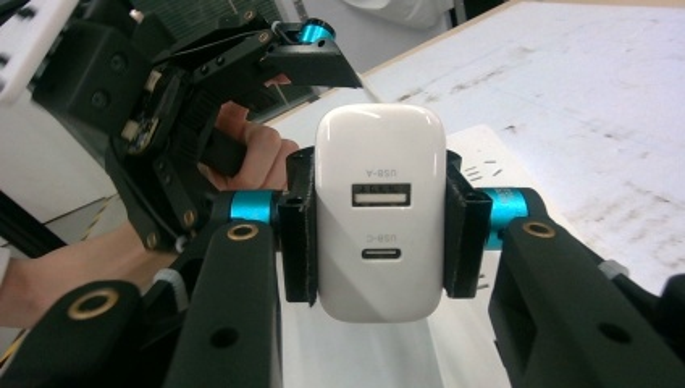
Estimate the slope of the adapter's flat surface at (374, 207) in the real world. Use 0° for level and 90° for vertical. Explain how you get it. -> Normal (right, down, forward): [-0.04, 0.12, -0.99]
Up: [-0.38, -0.75, -0.54]
Result: 62 deg
